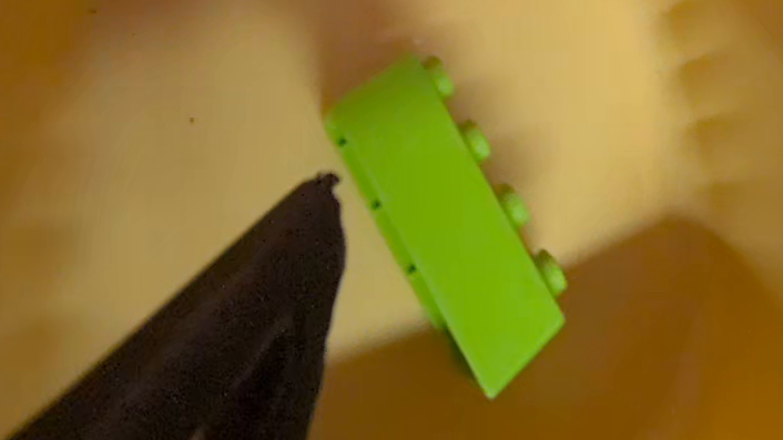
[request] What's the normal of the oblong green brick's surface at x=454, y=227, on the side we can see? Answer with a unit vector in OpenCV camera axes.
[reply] (0.08, 0.04, -1.00)
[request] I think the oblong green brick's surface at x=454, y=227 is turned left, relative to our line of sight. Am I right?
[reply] nope
